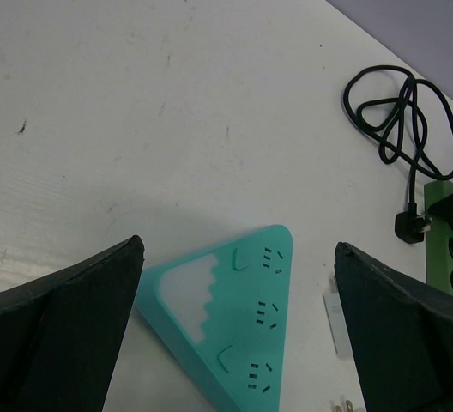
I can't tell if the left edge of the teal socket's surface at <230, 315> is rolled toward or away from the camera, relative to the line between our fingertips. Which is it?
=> toward the camera
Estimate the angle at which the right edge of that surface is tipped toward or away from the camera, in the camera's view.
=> away from the camera by 39°
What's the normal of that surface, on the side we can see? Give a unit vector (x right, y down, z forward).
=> (0.62, -0.24, -0.74)
